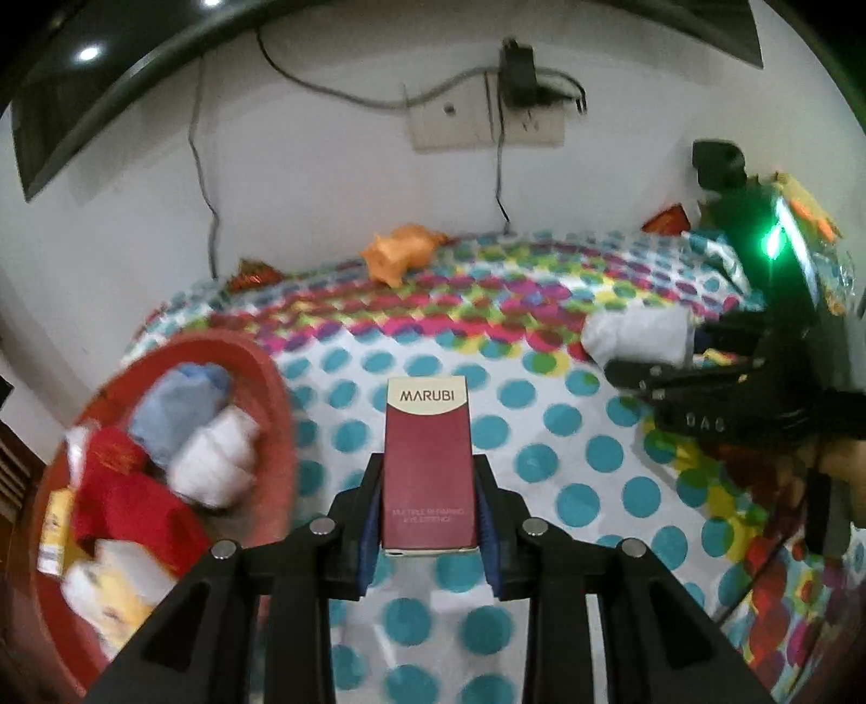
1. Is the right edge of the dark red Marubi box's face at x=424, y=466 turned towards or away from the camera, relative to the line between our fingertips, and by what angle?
2° towards
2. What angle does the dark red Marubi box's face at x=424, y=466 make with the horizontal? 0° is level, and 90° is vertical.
13°
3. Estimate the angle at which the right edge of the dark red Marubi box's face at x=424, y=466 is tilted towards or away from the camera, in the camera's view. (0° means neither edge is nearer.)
2° towards
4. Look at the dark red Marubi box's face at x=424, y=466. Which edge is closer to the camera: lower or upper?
Lower
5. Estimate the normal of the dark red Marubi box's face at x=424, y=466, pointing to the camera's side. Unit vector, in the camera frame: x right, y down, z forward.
(0.00, -0.59, -0.81)
